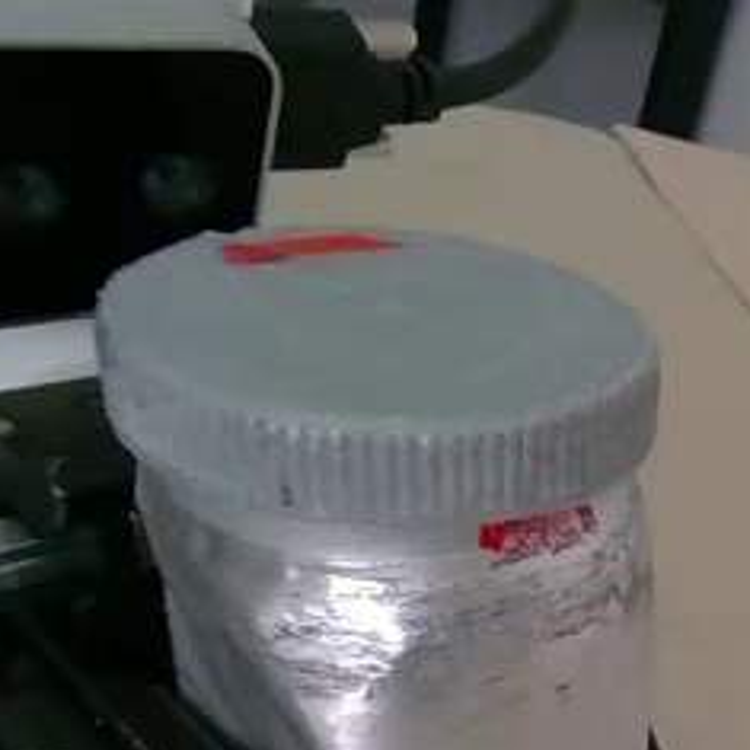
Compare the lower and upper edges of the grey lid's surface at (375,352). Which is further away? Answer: The upper edge
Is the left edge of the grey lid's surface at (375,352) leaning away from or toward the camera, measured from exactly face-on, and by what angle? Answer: Away from the camera by 1°
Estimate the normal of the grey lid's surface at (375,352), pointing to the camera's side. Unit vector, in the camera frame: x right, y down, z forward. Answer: x=-0.01, y=-0.90, z=-0.43
